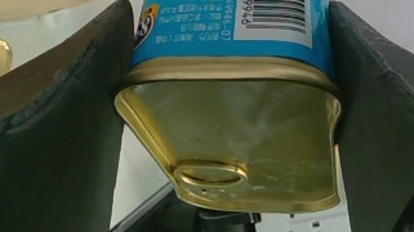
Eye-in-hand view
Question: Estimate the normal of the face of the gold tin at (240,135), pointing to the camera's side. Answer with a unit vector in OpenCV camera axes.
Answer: (-0.10, 0.90, -0.42)

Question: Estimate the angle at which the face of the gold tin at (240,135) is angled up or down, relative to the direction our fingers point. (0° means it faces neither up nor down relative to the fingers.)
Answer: up by 4°

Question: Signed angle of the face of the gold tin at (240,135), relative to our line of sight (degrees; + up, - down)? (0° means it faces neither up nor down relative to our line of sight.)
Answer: -67

